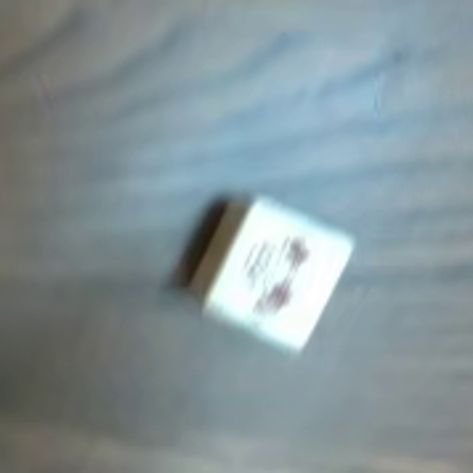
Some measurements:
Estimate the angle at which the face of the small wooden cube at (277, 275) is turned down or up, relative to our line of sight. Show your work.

Normal (right, down, forward): [0.21, 0.03, -0.98]
Result: 5 degrees down

